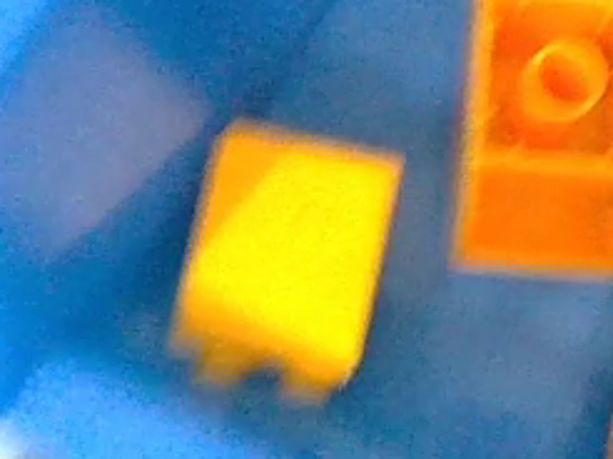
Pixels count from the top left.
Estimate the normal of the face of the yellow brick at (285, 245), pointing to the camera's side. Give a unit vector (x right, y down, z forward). x=0.01, y=-0.20, z=-0.98
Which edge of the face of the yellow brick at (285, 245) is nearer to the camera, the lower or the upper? lower
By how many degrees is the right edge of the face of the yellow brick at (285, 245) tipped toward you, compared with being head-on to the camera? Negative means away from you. 1
